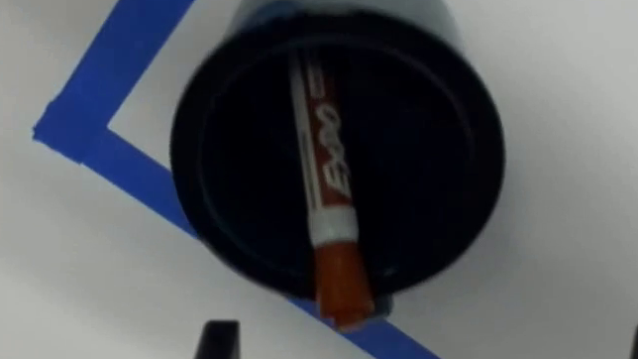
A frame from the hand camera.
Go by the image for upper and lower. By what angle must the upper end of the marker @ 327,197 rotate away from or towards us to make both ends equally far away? turn it 15 deg towards us
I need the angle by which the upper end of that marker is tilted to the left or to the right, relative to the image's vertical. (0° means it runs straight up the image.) 9 deg left
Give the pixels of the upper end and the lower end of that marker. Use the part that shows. 307,59 and 348,330
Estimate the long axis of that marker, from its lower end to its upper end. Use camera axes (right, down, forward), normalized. x=-0.15, y=-0.95, z=0.28
